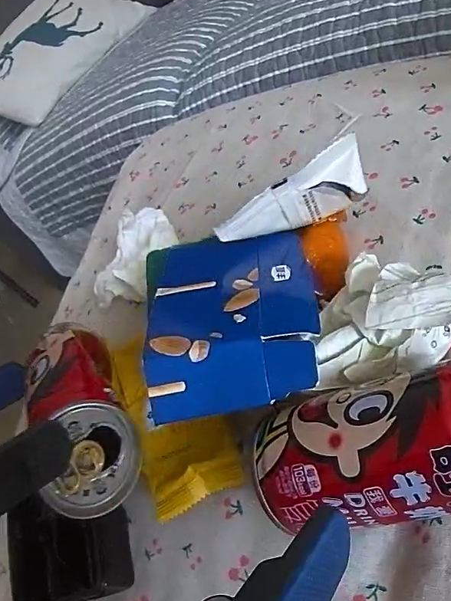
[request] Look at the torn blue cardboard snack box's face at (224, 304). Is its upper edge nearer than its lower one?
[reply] No.
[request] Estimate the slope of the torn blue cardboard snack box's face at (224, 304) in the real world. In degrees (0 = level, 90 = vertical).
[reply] 29°.
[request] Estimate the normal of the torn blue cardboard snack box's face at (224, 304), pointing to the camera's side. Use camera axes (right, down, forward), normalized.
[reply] (-0.15, -0.82, -0.55)
